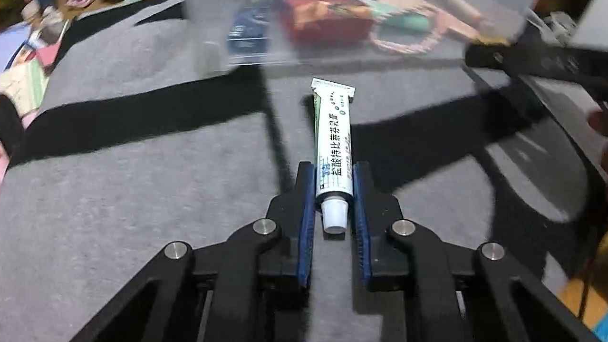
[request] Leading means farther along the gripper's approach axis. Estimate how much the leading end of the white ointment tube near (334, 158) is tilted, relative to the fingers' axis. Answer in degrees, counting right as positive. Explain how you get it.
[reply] Ends: upper (333, 77); lower (335, 239)
Axis, lower to upper (right, down, forward): [0.05, -0.88, 0.47]
Fingers: [0.09, -0.50, 0.86]
Result: -1
